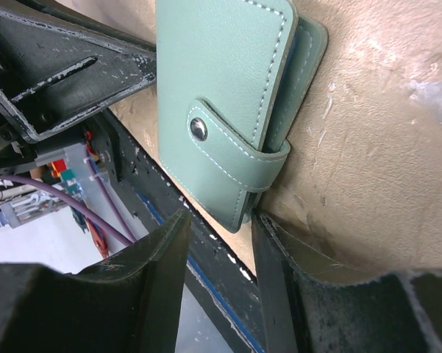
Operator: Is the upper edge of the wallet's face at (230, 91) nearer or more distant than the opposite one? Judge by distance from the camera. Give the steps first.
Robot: Normal (right, down, forward): (-0.75, 0.38, -0.54)
Result: nearer
